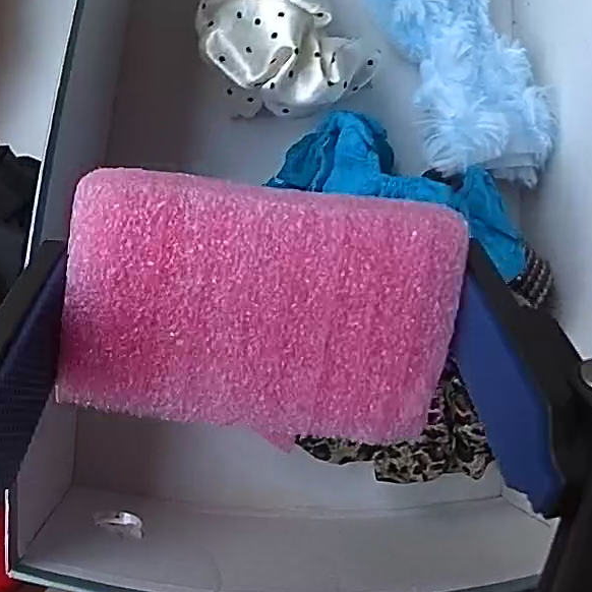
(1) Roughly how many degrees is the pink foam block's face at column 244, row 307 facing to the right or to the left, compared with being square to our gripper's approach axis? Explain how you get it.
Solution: Normal (right, down, forward): [0.11, 0.21, -0.97]
Fingers: [-0.07, -0.56, 0.83]
Result: right by 2 deg
